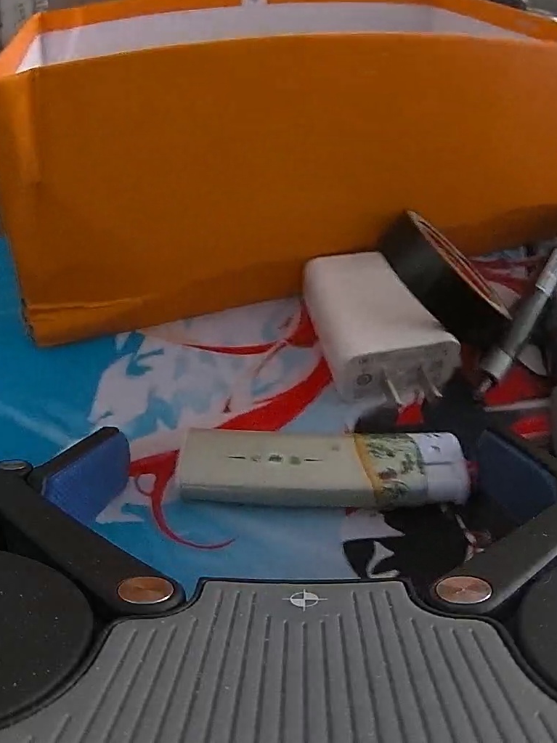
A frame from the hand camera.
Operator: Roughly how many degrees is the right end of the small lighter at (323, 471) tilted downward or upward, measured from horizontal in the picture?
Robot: 0 degrees
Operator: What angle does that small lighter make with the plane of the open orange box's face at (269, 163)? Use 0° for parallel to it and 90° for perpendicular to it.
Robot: 20 degrees
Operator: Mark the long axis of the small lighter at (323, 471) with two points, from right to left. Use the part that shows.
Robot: (470, 466) and (176, 467)
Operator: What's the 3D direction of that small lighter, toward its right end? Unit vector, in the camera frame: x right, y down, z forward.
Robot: [1.00, 0.01, -0.05]
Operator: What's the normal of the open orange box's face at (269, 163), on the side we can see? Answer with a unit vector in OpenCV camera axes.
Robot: [0.31, 0.65, -0.69]
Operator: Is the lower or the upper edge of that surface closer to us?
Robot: Upper
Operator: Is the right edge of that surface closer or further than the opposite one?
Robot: Further
